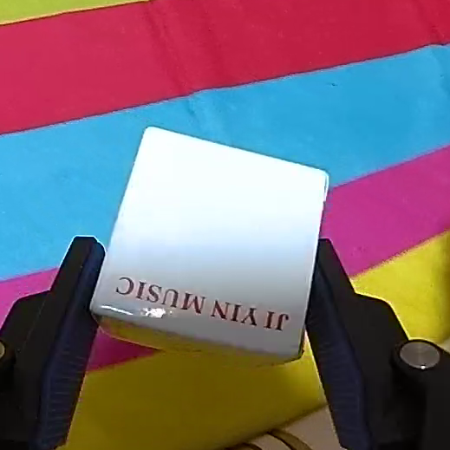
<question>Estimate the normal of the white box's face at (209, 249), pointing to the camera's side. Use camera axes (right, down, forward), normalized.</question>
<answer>x=0.16, y=-0.30, z=-0.94</answer>
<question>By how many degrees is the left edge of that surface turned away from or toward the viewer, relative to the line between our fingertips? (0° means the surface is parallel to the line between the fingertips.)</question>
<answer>toward by 6 deg</answer>
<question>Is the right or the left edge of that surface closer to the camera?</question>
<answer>left</answer>
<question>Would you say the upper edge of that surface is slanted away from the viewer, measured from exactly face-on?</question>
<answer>yes</answer>
